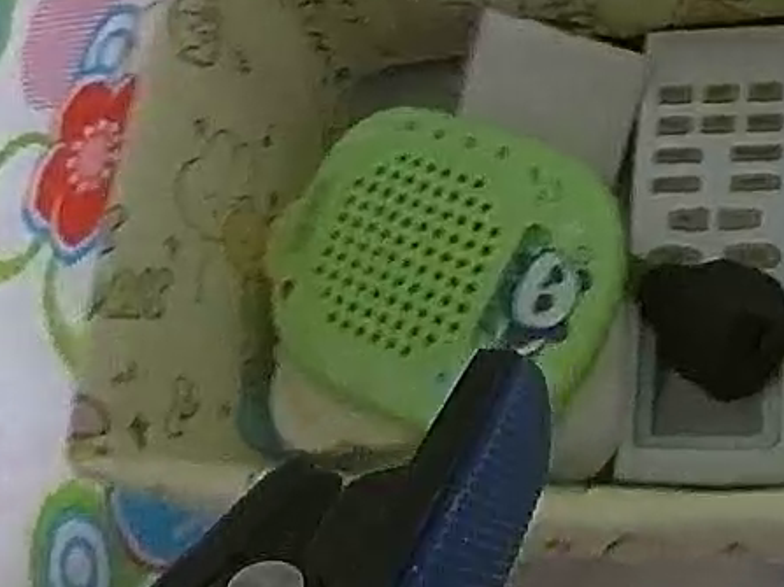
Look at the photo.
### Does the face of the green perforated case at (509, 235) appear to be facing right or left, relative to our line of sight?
left

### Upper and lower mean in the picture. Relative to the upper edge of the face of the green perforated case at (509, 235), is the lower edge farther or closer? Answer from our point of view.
closer

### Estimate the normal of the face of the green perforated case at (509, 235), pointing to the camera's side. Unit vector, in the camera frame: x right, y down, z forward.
(-0.51, -0.28, -0.81)

